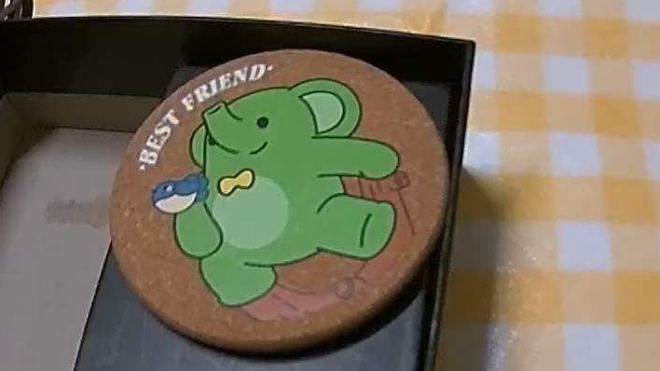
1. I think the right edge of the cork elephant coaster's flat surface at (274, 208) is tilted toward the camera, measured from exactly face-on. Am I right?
yep
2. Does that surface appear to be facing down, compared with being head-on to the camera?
nope
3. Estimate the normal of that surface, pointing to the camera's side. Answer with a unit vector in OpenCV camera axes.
x=-0.13, y=-0.52, z=-0.85
